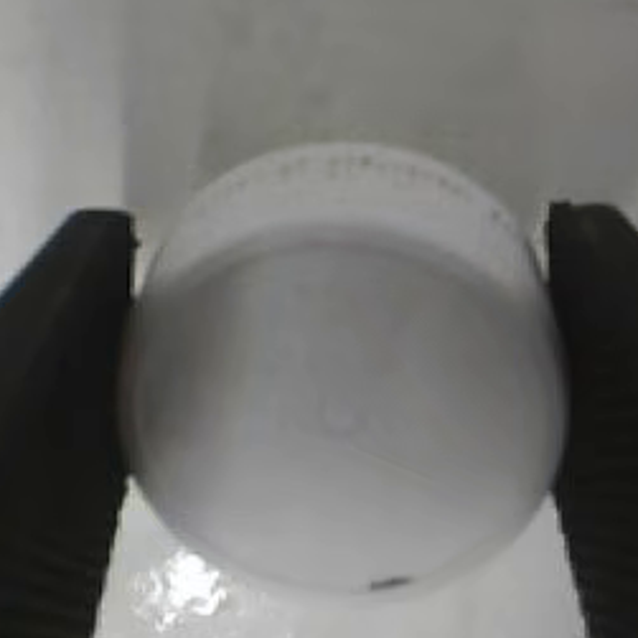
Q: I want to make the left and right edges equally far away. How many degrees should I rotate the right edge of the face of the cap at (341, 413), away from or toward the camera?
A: Turn it 2 degrees away from the camera
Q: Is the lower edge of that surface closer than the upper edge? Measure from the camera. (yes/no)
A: No
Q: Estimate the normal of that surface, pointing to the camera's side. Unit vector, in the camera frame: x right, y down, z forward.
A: (-0.05, 0.47, -0.88)
